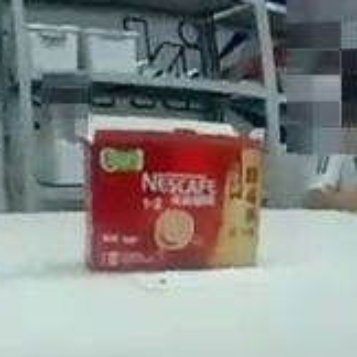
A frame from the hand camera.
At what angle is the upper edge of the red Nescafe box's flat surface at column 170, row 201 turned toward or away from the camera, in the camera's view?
Toward by 8 deg.
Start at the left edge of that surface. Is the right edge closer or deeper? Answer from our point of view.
Deeper.
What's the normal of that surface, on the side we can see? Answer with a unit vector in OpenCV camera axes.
[0.39, 0.08, -0.92]
